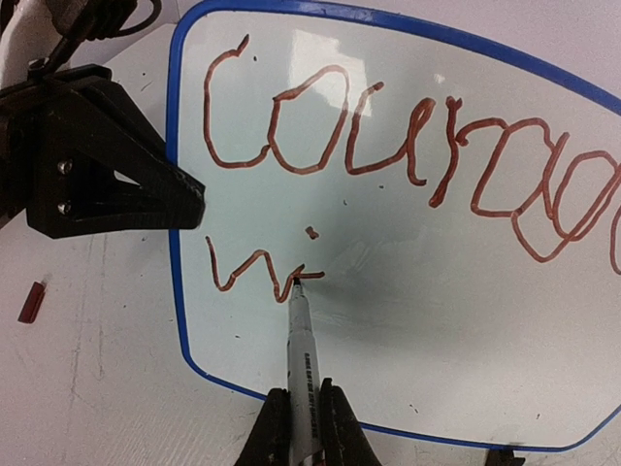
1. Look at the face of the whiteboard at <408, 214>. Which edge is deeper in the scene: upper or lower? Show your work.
Normal (right, down, forward): x=-0.23, y=0.44, z=-0.87
Result: The lower edge
